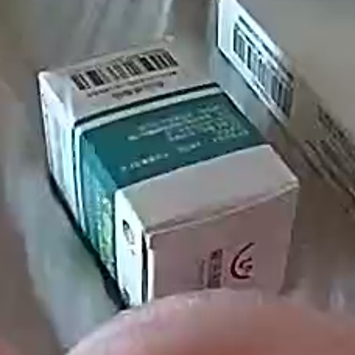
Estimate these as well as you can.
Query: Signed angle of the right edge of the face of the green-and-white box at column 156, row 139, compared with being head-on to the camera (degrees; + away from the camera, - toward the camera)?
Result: 1
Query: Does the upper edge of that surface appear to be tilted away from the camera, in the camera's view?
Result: yes
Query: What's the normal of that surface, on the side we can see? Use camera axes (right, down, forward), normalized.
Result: (0.03, -0.71, -0.70)
